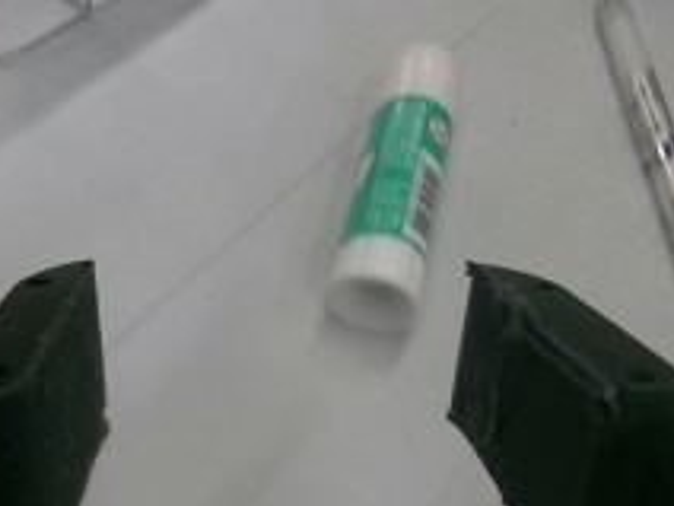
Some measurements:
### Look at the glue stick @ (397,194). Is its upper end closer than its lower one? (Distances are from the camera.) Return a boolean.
False

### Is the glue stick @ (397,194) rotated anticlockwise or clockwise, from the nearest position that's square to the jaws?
Clockwise.

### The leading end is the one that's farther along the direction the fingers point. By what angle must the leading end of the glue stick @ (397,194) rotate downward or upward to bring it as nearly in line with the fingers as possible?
Turn it downward by 48°.

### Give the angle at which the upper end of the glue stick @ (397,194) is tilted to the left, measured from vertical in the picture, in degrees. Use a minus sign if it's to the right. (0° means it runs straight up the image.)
-13

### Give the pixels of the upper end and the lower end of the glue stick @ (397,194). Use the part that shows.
(432,45) and (366,328)

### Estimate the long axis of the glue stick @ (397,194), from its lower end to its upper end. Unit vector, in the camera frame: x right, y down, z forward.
(0.20, -0.79, 0.59)

